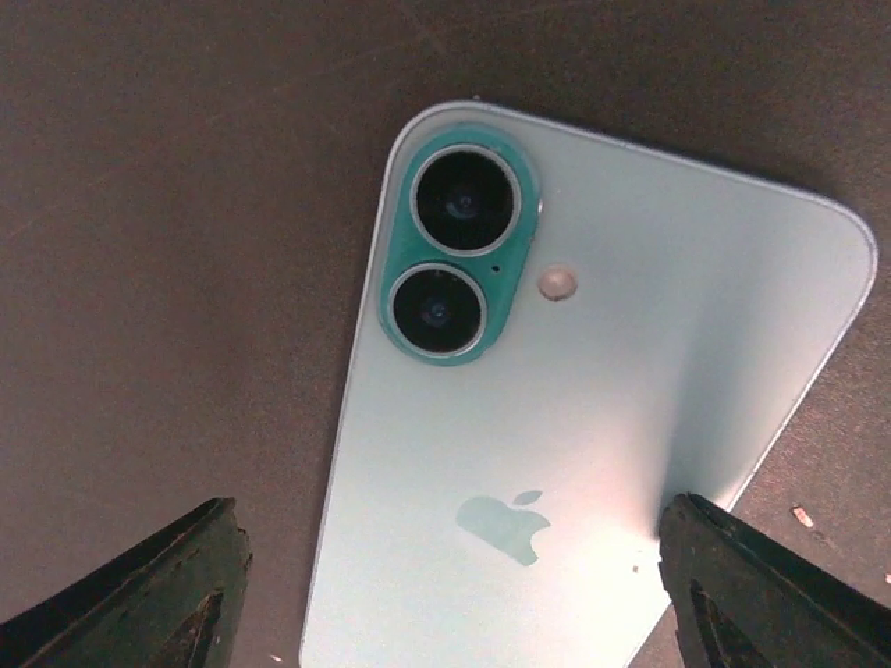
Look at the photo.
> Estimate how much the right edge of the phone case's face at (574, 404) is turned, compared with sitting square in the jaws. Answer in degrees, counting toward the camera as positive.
10
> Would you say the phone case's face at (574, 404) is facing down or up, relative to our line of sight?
down
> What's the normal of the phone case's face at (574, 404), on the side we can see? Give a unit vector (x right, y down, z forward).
[-0.18, 0.41, -0.89]
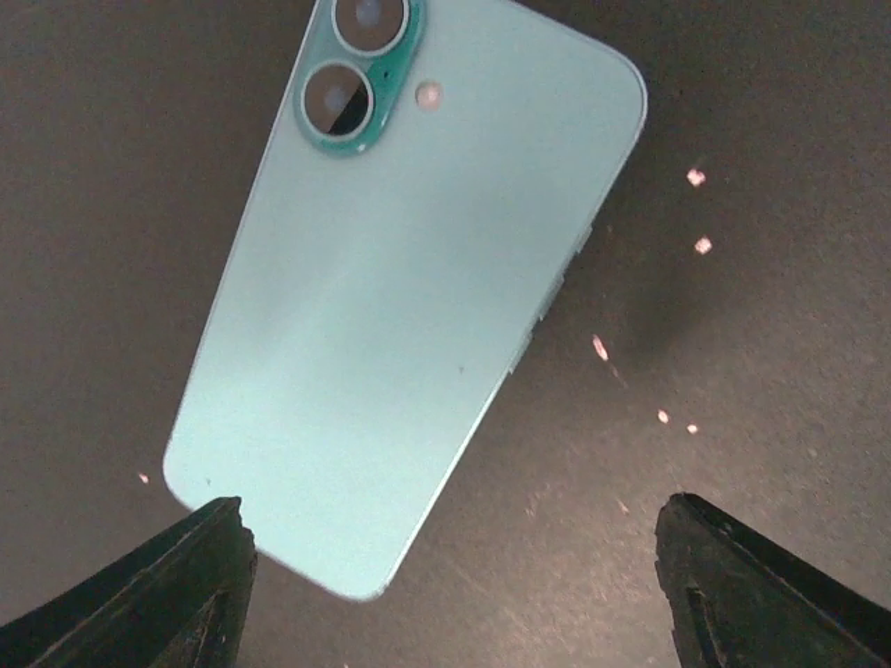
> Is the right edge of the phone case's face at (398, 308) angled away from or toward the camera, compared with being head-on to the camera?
toward the camera
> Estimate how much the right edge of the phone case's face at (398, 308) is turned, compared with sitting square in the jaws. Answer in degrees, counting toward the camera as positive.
12
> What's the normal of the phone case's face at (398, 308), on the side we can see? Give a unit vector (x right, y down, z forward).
[-0.21, 0.25, -0.94]
